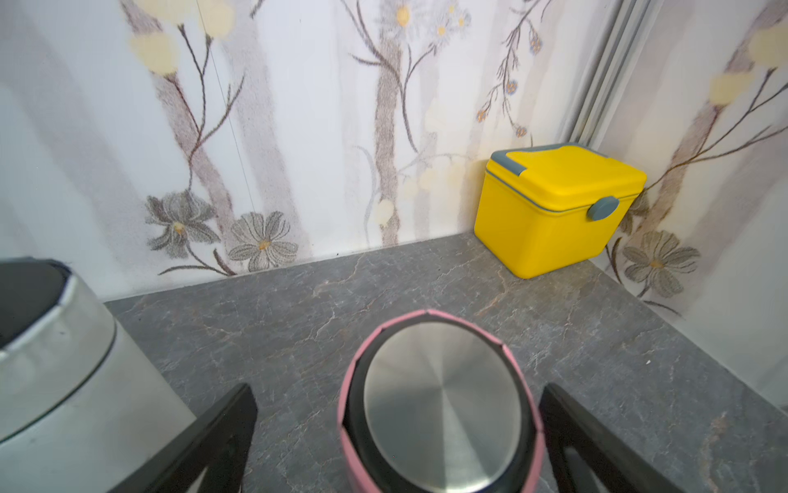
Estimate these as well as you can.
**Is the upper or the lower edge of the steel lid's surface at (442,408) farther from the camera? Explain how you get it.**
Normal (right, down, forward): (0.05, -0.76, -0.64)
Result: Upper.

